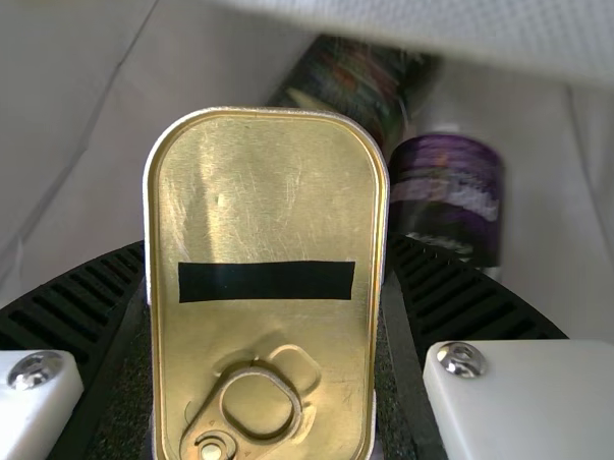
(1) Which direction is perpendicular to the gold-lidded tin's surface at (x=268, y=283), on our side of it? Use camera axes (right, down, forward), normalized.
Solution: (0.12, 0.12, -0.99)
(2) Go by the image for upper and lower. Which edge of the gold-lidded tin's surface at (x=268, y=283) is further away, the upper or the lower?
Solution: The lower edge.
